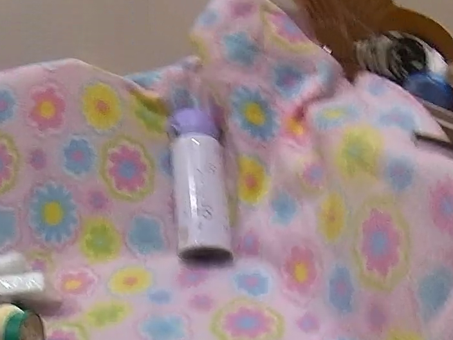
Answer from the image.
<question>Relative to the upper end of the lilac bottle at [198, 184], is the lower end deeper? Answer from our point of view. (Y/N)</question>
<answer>N</answer>
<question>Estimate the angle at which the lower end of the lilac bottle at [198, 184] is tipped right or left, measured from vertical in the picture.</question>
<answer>right by 4°</answer>
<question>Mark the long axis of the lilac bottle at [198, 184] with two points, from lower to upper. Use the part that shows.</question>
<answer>[202, 261] and [191, 108]</answer>
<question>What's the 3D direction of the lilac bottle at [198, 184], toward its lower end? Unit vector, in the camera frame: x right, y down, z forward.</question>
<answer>[0.06, 0.87, -0.50]</answer>
